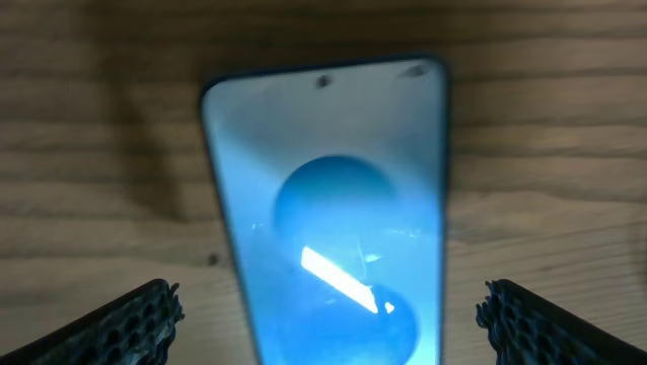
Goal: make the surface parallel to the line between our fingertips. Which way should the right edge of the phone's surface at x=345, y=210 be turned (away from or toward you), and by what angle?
Turn it 5 degrees toward me.
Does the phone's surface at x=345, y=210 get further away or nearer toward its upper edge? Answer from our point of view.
Nearer.
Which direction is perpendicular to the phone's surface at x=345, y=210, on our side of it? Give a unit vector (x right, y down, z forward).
[0.08, 0.32, -0.95]
